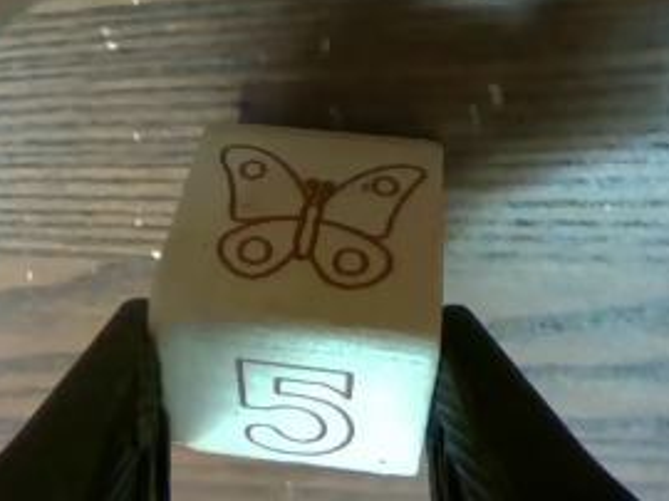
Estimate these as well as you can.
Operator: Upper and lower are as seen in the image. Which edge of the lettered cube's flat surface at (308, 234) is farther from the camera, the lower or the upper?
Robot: Upper.
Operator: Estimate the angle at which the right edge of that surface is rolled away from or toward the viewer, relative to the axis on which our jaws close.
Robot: 0 degrees.
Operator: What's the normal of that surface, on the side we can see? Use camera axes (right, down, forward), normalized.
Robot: [0.01, -0.62, -0.78]
